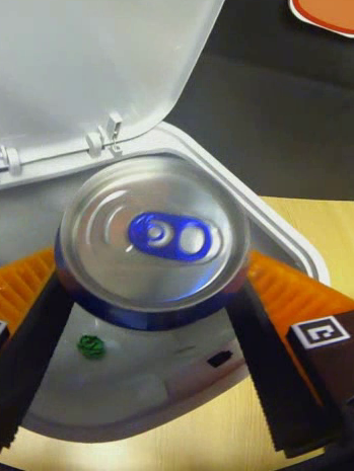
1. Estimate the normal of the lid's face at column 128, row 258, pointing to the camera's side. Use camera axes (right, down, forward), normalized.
(0.15, -0.12, -0.98)
